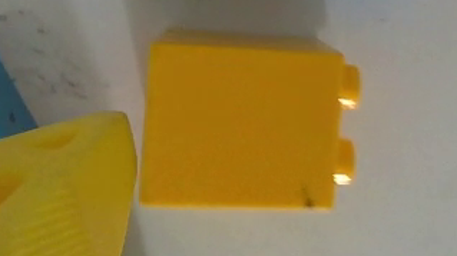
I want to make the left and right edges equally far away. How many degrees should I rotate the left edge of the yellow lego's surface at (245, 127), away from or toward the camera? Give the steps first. Normal (right, down, forward): x=0.02, y=0.26, z=-0.97
Result: turn it 3 deg away from the camera
